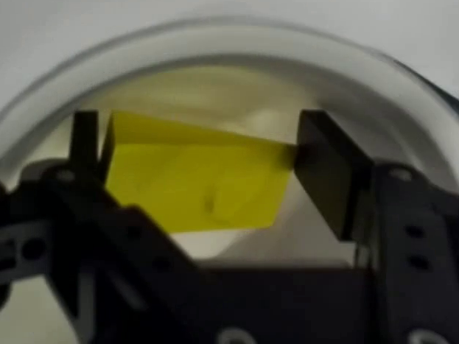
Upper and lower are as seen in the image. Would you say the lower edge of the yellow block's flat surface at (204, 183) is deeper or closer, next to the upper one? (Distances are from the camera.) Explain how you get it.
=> Normal (right, down, forward): x=0.41, y=0.50, z=-0.77
Result: deeper
